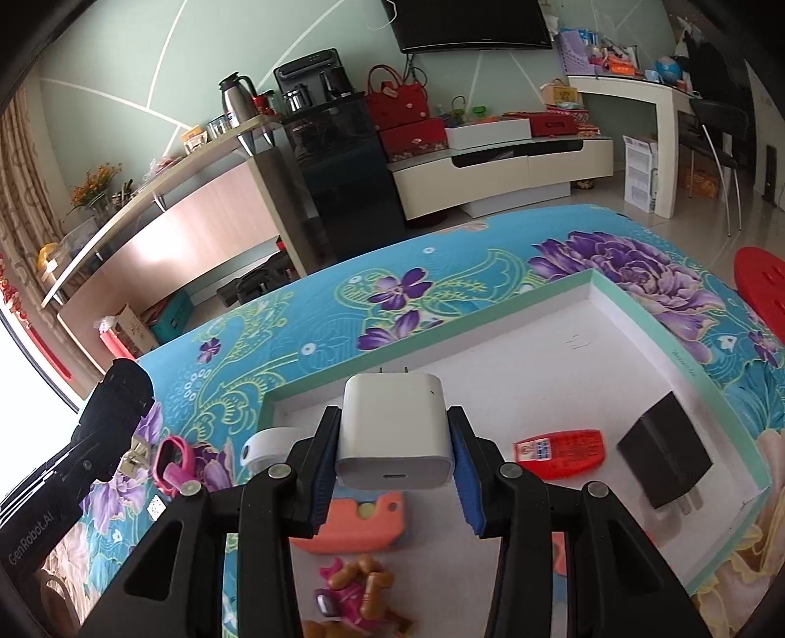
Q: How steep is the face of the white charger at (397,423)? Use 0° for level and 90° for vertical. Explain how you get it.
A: Normal (right, down, forward): (-0.02, -0.82, -0.57)
Up: (-0.28, -0.73, -0.63)
Result: 16°
